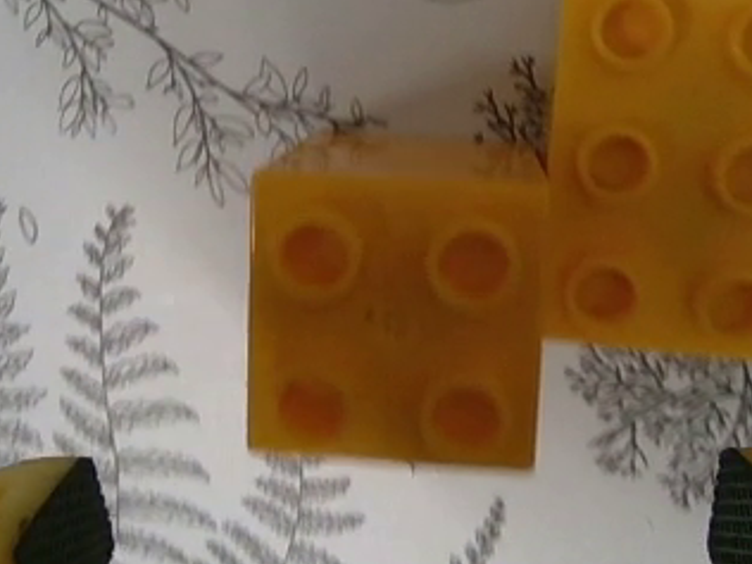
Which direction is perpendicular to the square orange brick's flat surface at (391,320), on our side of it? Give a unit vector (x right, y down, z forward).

[-0.12, 0.25, -0.96]

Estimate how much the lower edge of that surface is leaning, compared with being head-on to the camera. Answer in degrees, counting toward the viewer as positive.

-17

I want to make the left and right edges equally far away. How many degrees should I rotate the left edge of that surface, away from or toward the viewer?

turn it 6 deg toward the viewer

